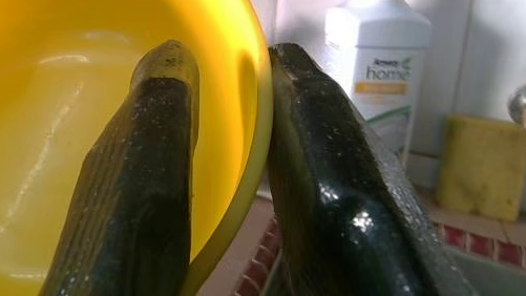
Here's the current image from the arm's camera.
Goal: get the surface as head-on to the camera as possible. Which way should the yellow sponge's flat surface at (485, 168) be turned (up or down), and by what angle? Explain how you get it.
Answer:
Normal (right, down, forward): x=-0.25, y=0.32, z=-0.91
Result: Turn it 20° up
